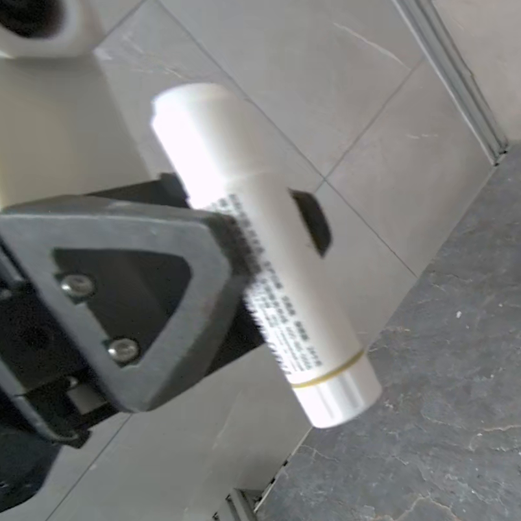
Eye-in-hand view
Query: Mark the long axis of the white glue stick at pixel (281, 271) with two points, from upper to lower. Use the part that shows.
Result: (189, 84) and (354, 417)
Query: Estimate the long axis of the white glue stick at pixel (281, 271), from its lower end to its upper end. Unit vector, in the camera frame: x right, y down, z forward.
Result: [-0.41, -0.91, -0.01]
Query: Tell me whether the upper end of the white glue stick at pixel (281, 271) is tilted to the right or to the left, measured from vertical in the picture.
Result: to the left
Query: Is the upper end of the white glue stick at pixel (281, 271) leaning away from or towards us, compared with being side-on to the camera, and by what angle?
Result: towards us by 3°
